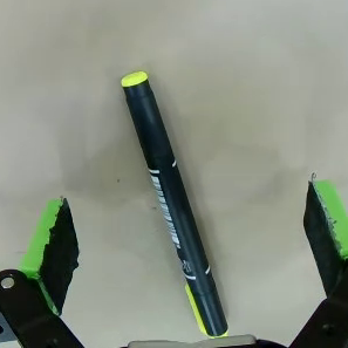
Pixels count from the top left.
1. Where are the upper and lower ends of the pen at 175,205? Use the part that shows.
133,72 and 218,336
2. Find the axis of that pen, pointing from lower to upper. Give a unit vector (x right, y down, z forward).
[-0.26, -0.85, -0.45]
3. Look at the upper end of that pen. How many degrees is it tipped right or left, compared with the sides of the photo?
Left by 18 degrees.
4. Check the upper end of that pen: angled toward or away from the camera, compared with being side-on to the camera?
Toward the camera.
